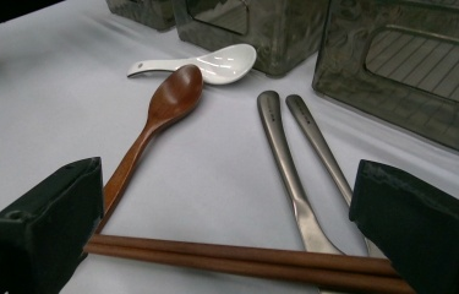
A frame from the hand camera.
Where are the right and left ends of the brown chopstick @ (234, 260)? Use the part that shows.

(412, 280) and (86, 242)

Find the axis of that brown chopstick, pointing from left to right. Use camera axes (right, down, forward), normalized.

x=0.99, y=0.02, z=-0.12

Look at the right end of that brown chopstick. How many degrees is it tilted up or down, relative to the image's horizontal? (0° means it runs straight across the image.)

7° down

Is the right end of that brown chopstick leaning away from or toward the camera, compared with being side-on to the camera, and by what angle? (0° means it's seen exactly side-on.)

7° toward the camera

